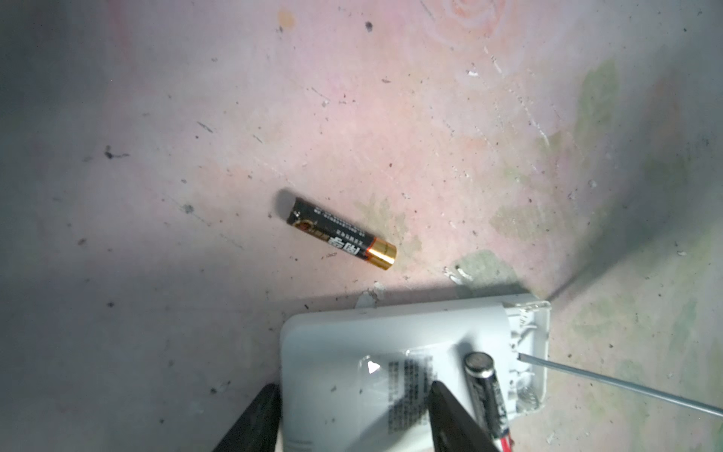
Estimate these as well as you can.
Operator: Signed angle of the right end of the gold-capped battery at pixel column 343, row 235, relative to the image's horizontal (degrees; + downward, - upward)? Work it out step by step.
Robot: Ends: right column 394, row 260; left column 291, row 209
Result: 26
